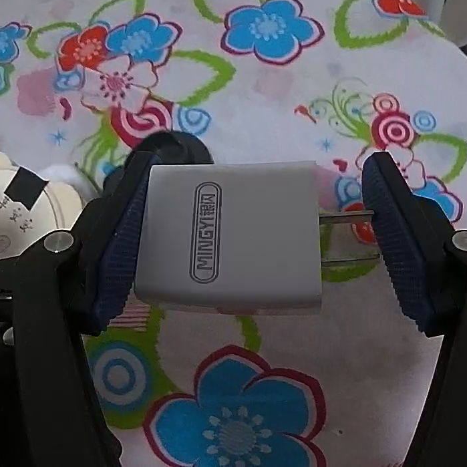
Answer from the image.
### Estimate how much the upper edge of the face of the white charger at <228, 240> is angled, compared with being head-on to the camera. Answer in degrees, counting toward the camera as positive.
-17

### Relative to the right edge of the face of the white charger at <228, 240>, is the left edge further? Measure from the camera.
Yes.

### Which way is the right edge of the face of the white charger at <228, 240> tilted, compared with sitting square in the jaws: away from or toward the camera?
Toward.

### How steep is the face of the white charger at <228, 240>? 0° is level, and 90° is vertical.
5°.

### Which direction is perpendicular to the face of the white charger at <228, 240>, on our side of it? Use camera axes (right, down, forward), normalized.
x=-0.20, y=-0.30, z=-0.93

